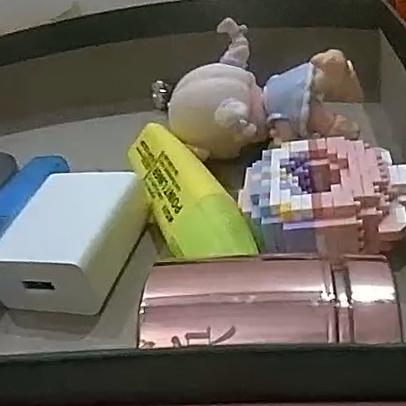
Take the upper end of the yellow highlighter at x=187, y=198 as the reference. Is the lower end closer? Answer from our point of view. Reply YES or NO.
YES

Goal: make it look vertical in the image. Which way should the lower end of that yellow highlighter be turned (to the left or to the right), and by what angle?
turn it to the left by 34 degrees

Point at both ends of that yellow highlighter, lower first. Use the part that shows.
x=234, y=268 and x=139, y=130

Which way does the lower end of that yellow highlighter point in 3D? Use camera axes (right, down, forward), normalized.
x=0.34, y=0.49, z=-0.80

